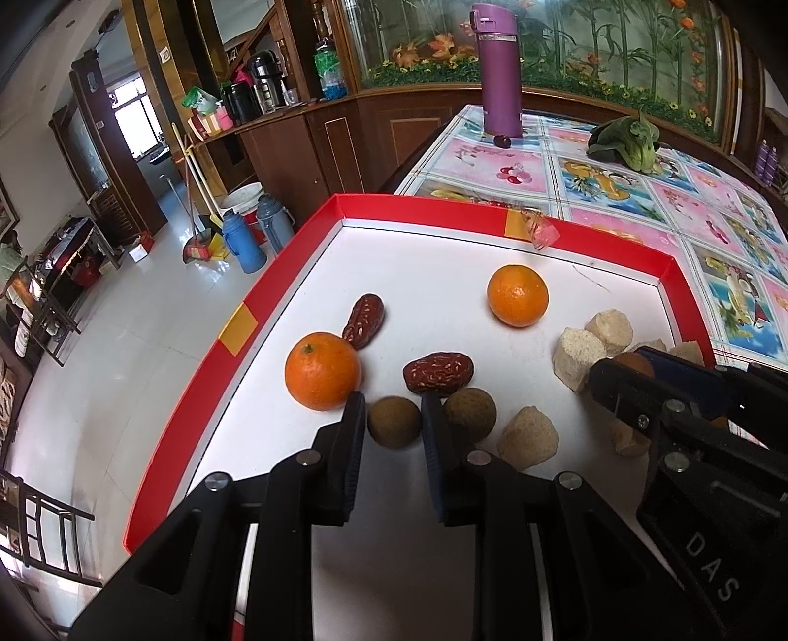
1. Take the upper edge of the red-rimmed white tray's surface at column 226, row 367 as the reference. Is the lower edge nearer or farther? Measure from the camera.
farther
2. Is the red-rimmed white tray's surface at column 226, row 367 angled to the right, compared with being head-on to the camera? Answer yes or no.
yes
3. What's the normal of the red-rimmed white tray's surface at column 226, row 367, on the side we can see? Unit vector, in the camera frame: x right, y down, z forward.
[0.92, 0.10, -0.37]
